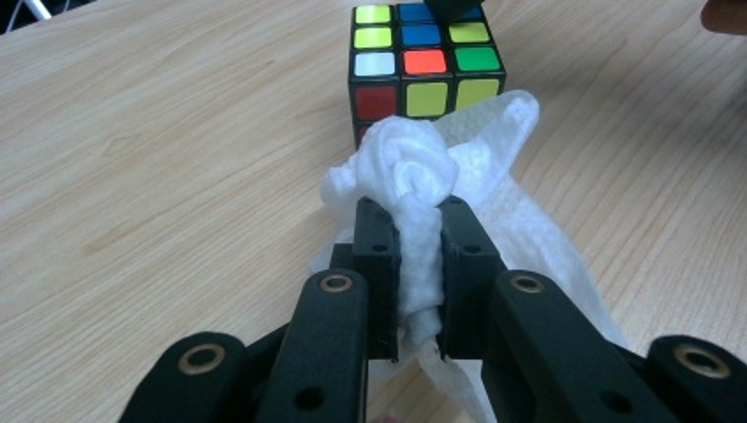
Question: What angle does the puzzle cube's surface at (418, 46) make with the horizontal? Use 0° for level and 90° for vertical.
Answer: 3 deg

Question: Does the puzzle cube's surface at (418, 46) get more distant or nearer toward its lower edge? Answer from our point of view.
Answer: nearer

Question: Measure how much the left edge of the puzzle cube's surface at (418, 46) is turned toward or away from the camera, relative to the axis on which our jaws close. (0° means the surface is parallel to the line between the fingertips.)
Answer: away from the camera by 5 deg

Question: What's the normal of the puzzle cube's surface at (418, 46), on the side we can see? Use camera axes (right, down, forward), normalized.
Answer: (-0.08, -0.56, -0.82)

